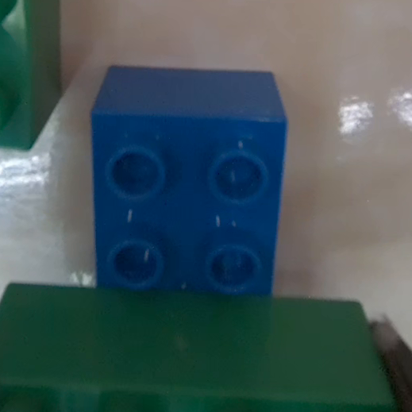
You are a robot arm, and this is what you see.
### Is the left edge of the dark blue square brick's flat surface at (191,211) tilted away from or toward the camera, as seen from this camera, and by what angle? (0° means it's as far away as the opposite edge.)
1 degree toward.

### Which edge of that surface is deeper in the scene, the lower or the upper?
Lower.

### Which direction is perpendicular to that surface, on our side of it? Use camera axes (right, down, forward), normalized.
x=0.03, y=0.54, z=-0.84

